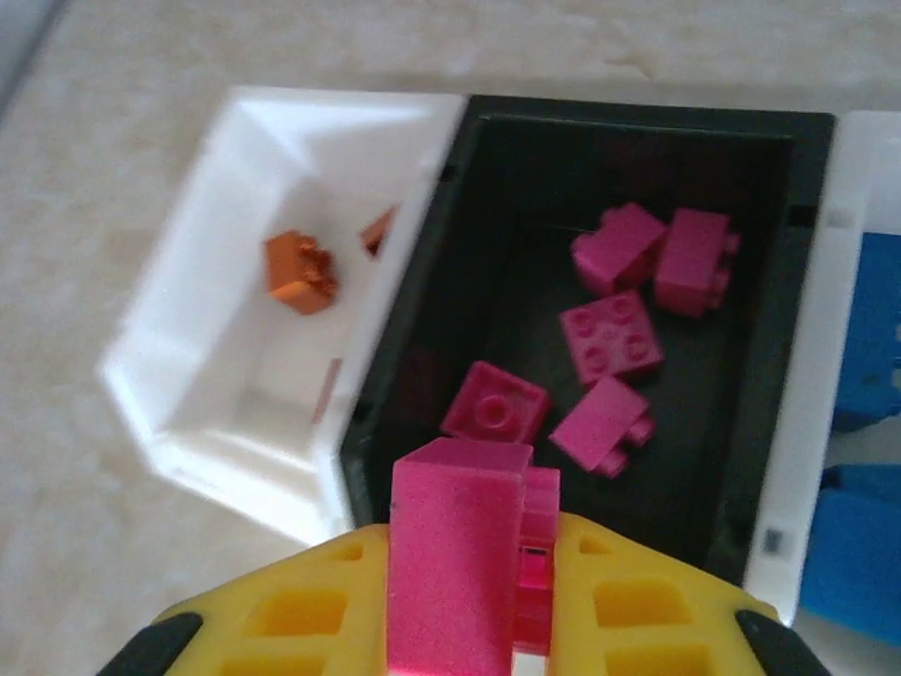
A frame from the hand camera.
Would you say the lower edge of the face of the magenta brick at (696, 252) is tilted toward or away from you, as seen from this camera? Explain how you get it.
Normal (right, down, forward): [-0.33, -0.27, -0.90]
Result: Toward.
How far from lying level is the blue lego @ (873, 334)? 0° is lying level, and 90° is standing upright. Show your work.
Ends: upper (884, 232); lower (863, 434)
Axis, lower to upper (right, down, forward): [0.25, -0.94, 0.21]
Up: [-0.33, -0.31, -0.89]
Result: 1°.
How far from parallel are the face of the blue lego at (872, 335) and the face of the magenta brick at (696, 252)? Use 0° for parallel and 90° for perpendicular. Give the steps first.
Normal (right, down, forward): [-0.31, -0.29, -0.90]
Other normal: [-0.33, -0.27, -0.90]
Result: 1°.
